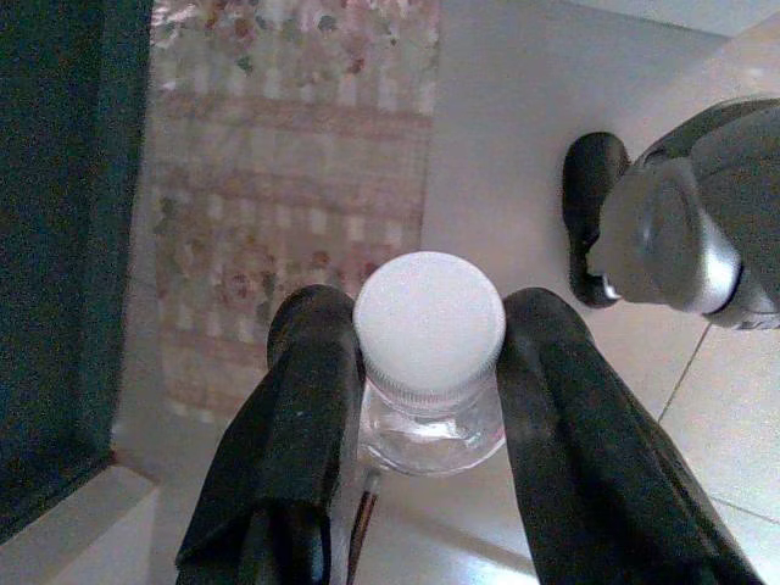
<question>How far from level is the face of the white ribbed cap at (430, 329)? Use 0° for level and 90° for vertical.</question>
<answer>33°</answer>
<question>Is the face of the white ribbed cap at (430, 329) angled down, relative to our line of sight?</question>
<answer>no</answer>
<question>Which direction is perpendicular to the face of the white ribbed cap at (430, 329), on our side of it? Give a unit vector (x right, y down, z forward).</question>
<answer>x=-0.07, y=-0.31, z=-0.95</answer>
